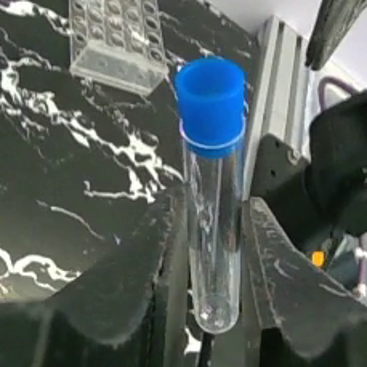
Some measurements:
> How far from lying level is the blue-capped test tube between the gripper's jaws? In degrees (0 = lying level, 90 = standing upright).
52°.
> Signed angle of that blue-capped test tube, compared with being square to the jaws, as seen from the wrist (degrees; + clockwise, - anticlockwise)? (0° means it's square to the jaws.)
-1
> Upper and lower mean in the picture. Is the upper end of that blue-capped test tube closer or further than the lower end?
Closer.
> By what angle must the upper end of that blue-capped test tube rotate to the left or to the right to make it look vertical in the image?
Turn it 1° right.
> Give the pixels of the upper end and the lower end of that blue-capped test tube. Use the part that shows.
(213, 58) and (218, 332)
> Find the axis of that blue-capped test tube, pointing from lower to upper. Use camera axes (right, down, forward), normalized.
[-0.05, -0.70, -0.71]
